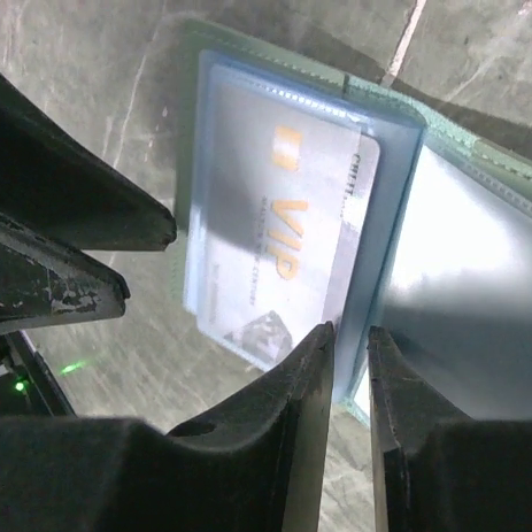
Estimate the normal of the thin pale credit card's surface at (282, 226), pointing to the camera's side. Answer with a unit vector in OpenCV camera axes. (-0.73, 0.26, -0.63)
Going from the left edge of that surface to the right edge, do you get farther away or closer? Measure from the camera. closer
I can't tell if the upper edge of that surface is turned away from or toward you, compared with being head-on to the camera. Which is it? toward
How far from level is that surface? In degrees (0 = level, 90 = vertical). 5 degrees
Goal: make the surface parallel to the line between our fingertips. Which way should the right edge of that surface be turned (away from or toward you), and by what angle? turn it 36 degrees away from me
